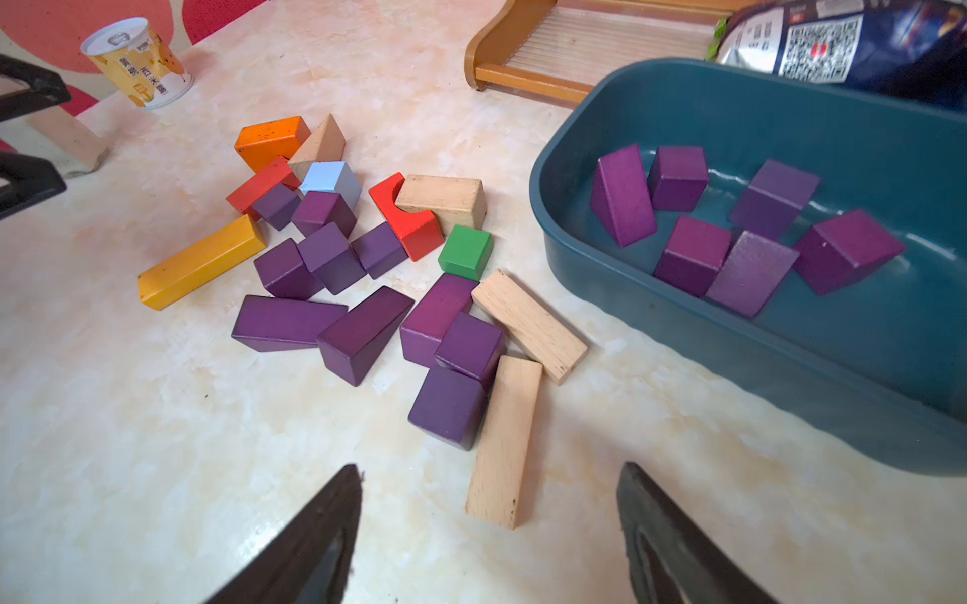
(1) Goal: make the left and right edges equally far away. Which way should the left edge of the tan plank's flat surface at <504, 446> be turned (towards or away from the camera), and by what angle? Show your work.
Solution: Normal (right, down, forward): [-0.14, -0.48, -0.86]
Result: turn it towards the camera by 5 degrees
